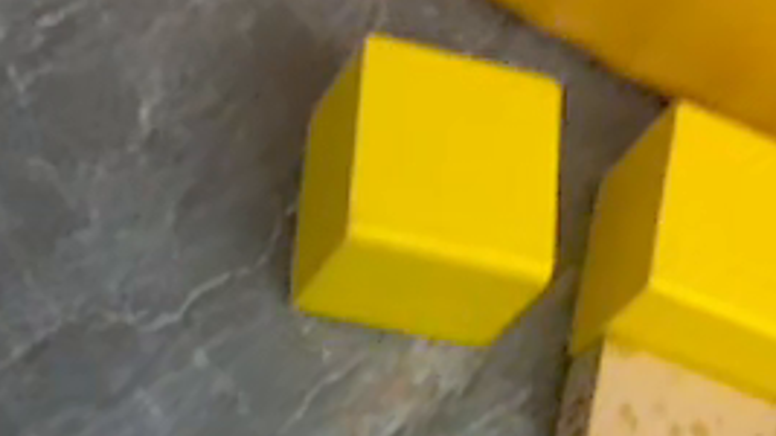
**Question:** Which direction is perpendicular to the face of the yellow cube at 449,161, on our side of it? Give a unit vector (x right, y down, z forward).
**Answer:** x=0.29, y=-0.37, z=-0.88

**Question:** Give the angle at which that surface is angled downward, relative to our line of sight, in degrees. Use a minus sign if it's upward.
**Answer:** -25

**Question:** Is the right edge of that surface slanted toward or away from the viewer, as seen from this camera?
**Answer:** Away from the viewer

